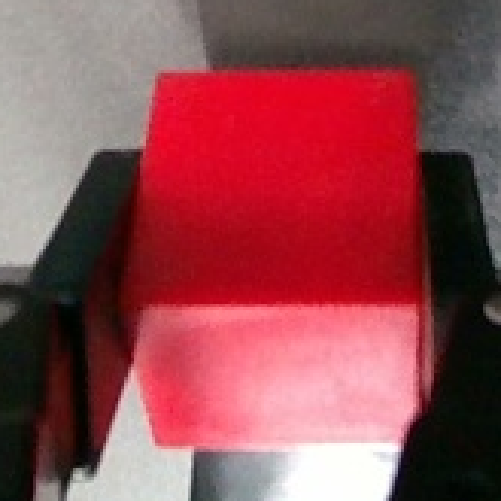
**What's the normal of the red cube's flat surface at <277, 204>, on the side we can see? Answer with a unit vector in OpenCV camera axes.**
(-0.10, -0.44, -0.89)

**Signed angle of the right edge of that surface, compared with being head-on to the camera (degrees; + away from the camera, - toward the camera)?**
-5

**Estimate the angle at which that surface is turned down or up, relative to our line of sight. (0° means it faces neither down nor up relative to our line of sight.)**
28 deg up

